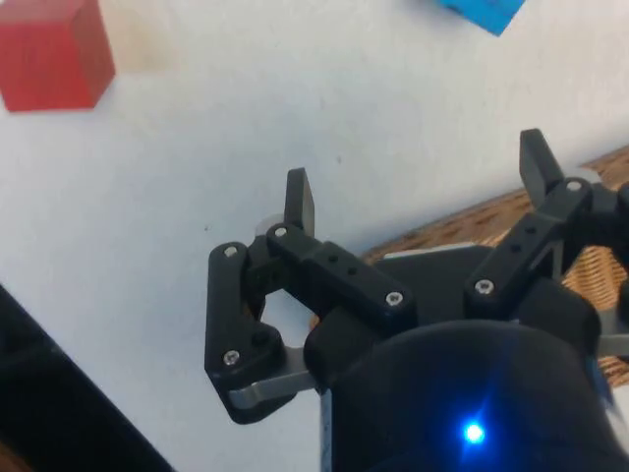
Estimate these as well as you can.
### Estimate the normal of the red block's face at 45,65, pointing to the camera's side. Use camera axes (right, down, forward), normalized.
(0.00, 0.60, -0.80)

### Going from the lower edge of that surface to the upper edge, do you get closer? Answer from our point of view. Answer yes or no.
yes

